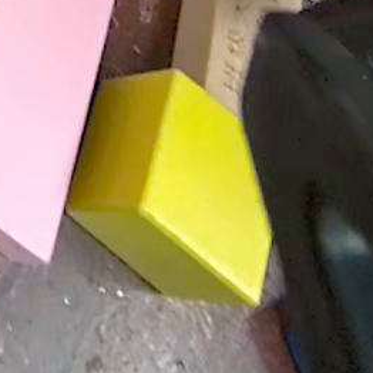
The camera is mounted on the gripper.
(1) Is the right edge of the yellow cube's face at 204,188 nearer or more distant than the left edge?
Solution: More distant
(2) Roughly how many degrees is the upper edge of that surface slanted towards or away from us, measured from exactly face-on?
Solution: 7° away
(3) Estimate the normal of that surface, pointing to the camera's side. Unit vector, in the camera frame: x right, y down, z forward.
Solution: (0.62, -0.09, -0.78)
